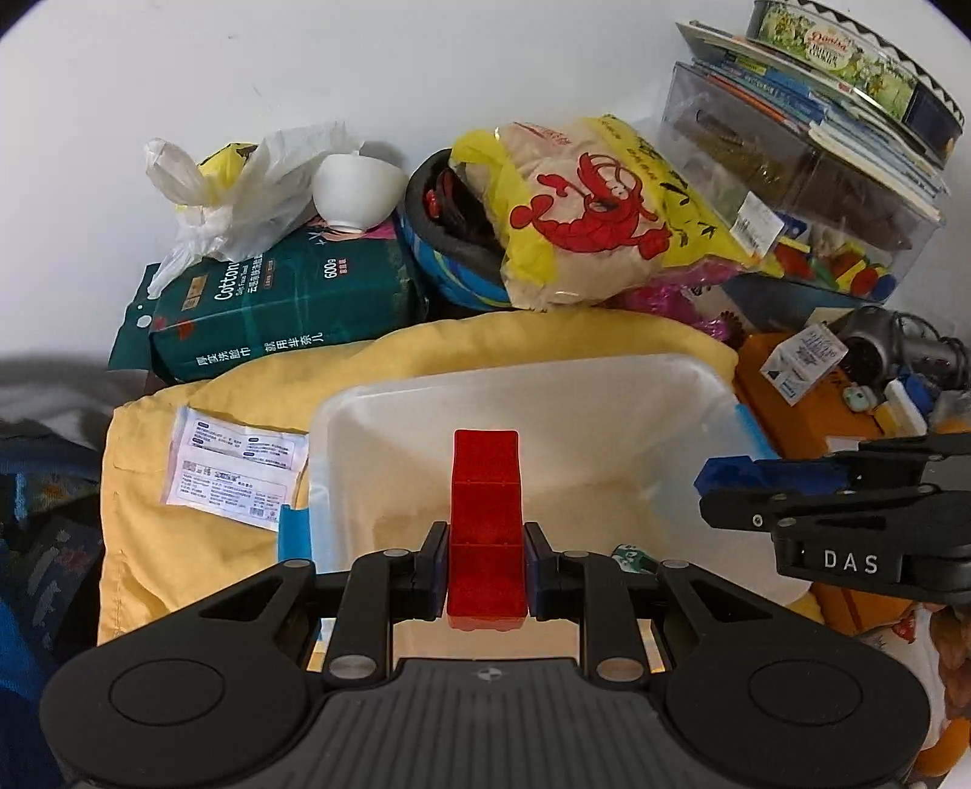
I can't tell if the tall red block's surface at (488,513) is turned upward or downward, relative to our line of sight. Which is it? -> up
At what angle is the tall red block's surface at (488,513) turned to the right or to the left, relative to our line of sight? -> 1° left
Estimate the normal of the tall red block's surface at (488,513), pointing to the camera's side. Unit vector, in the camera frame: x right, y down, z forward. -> [-0.02, -0.65, -0.76]
